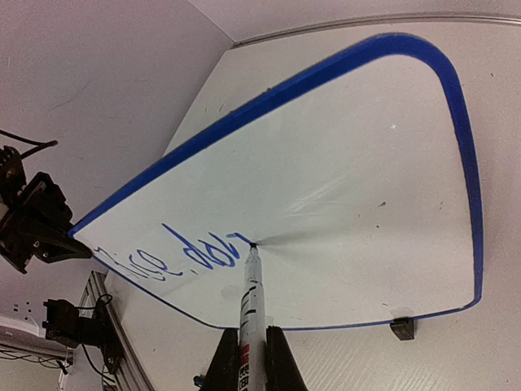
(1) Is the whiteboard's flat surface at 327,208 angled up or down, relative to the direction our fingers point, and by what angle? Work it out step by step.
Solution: Normal (right, down, forward): x=-0.21, y=0.74, z=-0.64
Fingers: x=-0.02, y=-0.44, z=0.90
Result: 23° down.
